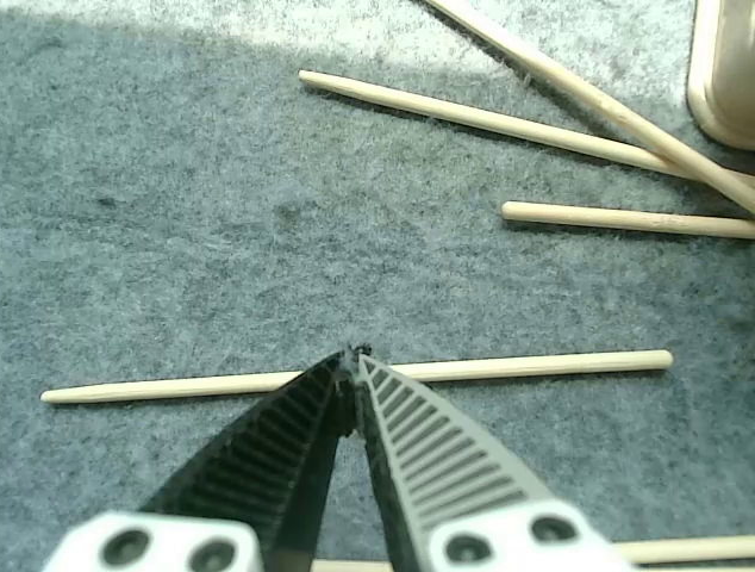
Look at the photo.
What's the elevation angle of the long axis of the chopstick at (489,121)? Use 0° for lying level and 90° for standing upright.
1°
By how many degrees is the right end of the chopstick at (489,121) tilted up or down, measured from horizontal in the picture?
14° down
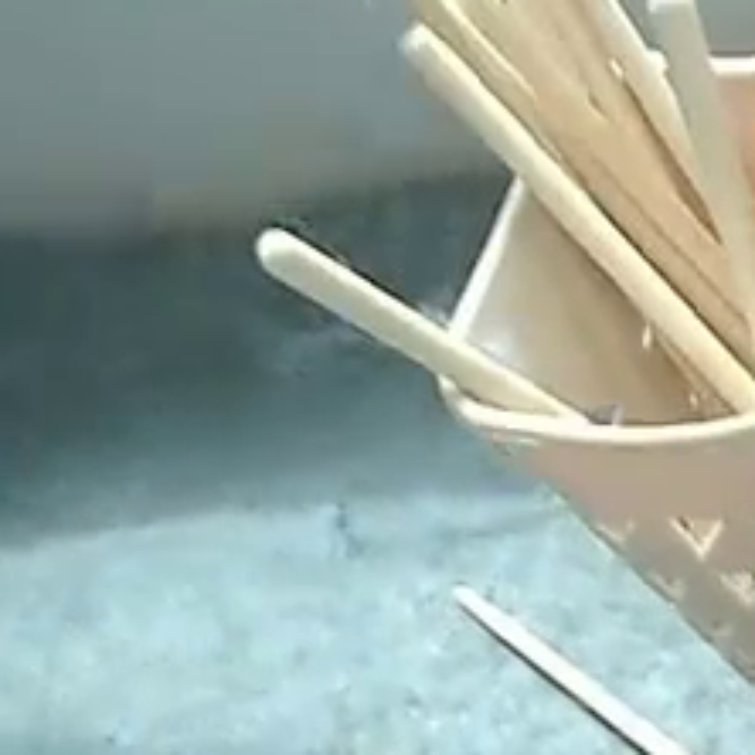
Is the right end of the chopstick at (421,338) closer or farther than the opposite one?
farther
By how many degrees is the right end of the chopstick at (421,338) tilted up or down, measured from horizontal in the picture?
30° down
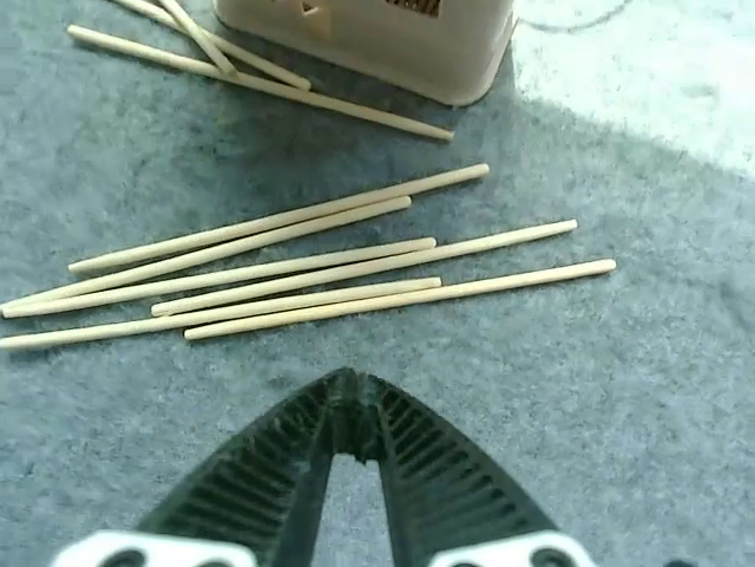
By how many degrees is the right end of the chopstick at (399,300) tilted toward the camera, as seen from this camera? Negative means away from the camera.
-3
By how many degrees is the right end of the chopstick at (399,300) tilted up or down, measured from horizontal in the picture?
9° up
